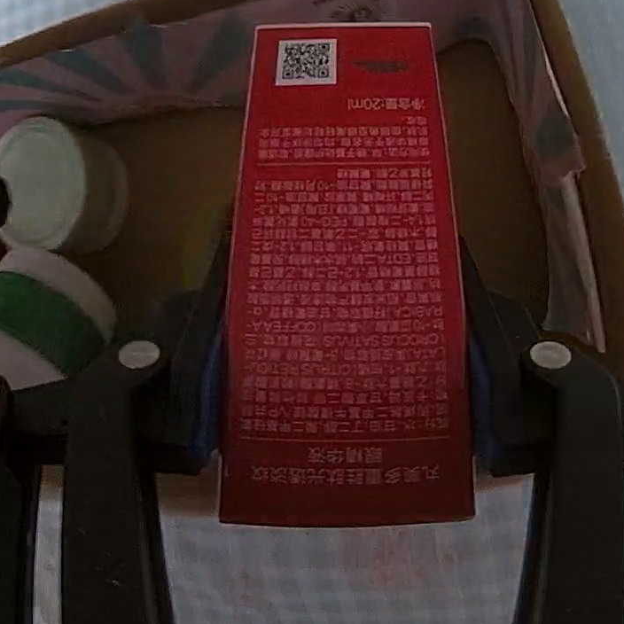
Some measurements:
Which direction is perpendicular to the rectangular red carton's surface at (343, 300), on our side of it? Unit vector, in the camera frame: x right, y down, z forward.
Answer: x=-0.06, y=-0.18, z=-0.98
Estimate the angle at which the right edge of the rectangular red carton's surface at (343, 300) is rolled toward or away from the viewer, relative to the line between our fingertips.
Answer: 1° toward
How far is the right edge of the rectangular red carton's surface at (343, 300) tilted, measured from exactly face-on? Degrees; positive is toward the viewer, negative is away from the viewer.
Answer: 0
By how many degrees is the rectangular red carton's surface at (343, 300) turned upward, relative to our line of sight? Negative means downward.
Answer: 12
